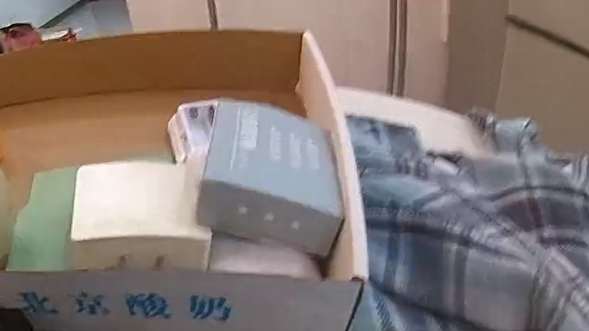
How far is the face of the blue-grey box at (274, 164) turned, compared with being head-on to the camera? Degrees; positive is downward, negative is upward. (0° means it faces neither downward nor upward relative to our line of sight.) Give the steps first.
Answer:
Normal (right, down, forward): [0.28, -0.80, -0.52]
Result: -56
